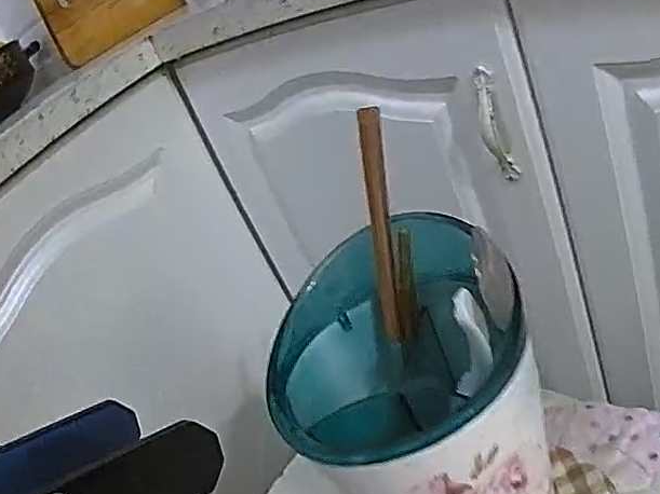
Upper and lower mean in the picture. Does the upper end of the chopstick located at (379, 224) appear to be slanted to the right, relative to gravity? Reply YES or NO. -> YES
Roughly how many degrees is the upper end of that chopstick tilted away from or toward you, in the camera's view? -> toward me by 8°
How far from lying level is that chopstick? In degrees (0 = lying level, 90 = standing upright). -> 65°
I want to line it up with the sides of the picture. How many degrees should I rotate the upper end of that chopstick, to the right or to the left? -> turn it to the right by 6°
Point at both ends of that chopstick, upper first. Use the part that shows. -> (367, 106) and (394, 342)
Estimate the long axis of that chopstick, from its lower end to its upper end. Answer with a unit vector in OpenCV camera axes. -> (-0.14, -0.98, -0.15)
